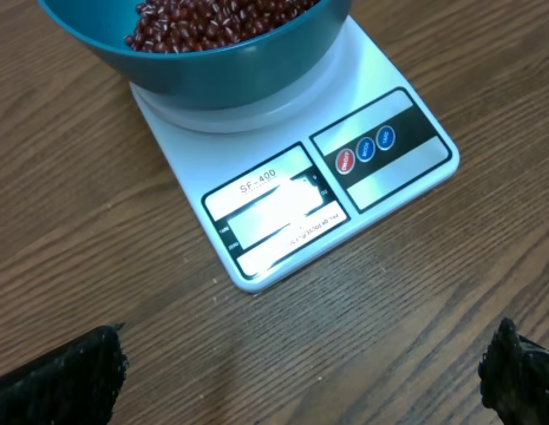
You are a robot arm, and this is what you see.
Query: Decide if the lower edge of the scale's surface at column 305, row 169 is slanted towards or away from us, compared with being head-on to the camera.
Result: towards
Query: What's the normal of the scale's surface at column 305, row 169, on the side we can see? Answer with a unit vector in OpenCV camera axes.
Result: x=-0.10, y=-0.27, z=-0.96
